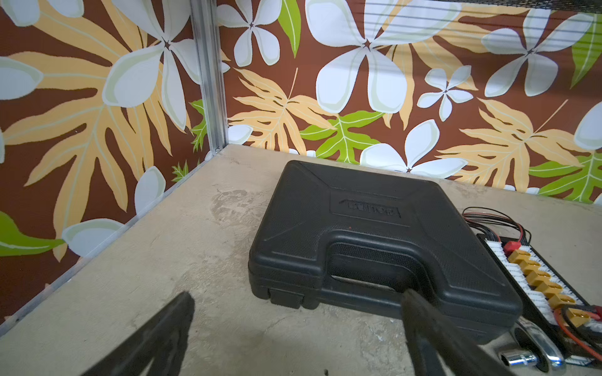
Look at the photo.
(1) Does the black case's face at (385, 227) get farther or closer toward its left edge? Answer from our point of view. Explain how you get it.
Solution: Normal (right, down, forward): (0.08, -0.82, -0.57)
Result: closer
